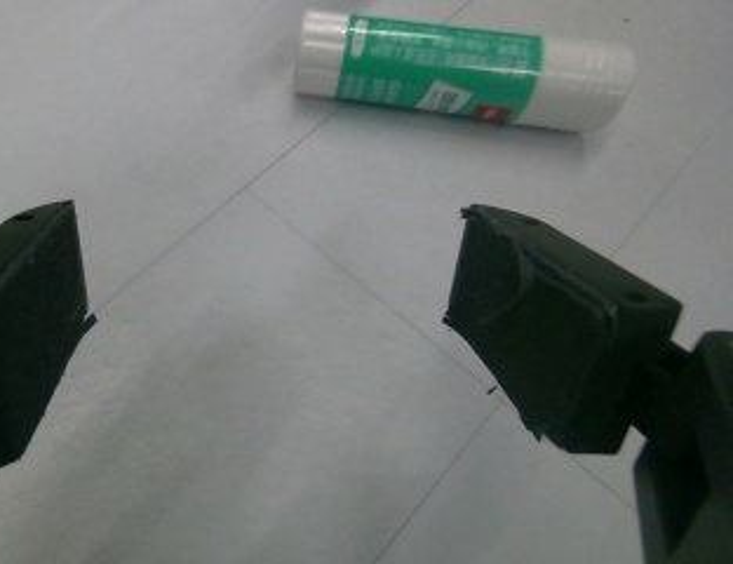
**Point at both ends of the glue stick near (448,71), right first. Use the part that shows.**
(626,91) and (298,54)

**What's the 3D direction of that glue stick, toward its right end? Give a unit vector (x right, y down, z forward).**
[0.98, 0.17, 0.11]

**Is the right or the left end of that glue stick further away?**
Right.

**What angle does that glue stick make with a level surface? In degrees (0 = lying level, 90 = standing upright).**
2°.

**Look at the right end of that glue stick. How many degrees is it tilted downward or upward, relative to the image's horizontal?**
6° down.

